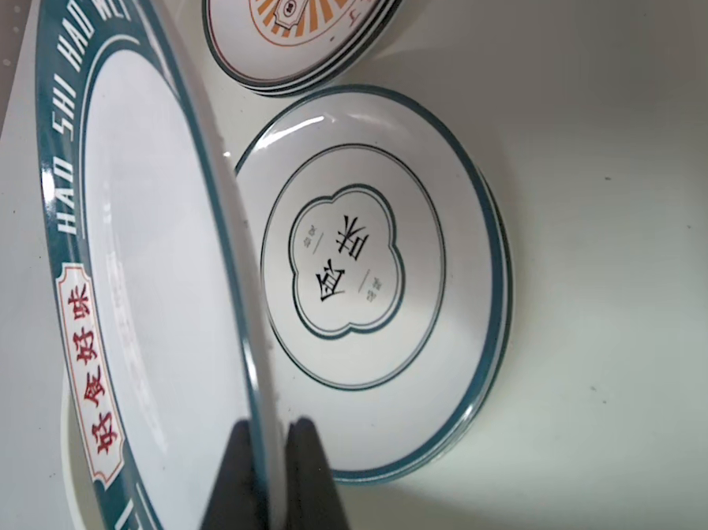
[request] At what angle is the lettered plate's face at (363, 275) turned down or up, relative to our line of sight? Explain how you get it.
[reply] Normal (right, down, forward): (-0.61, -0.04, -0.79)
Result: 2 degrees up
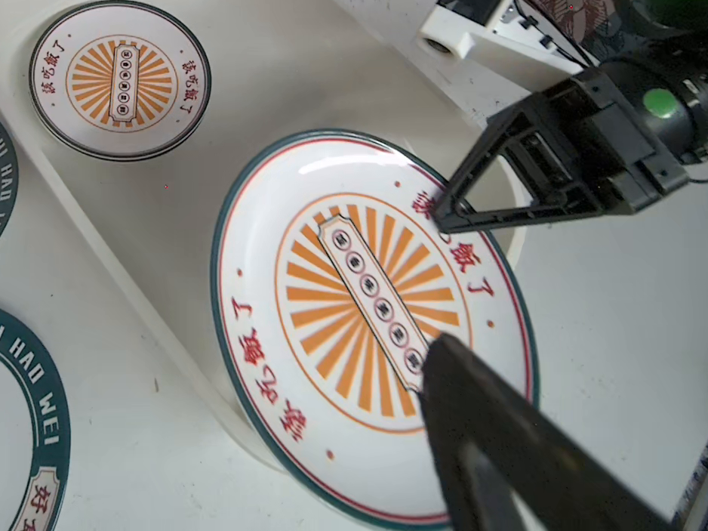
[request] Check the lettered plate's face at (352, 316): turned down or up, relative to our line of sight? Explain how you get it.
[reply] Normal (right, down, forward): (0.50, -0.29, -0.82)
Result: up
